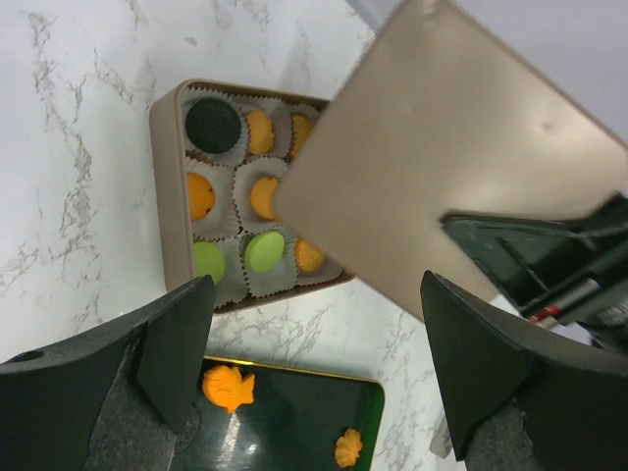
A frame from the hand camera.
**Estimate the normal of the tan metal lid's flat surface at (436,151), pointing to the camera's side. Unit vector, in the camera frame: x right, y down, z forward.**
(-0.15, 0.34, -0.93)

